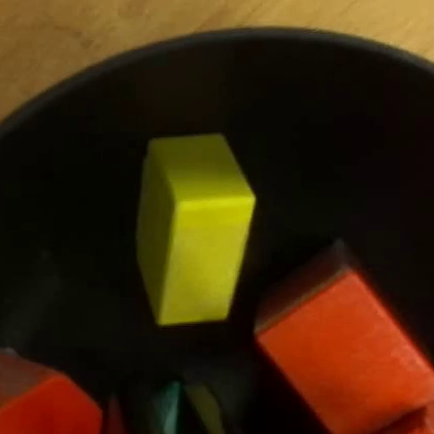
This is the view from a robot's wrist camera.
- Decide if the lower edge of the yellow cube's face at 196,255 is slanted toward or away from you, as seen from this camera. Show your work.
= Normal (right, down, forward): x=0.23, y=0.50, z=-0.84
Result: Away
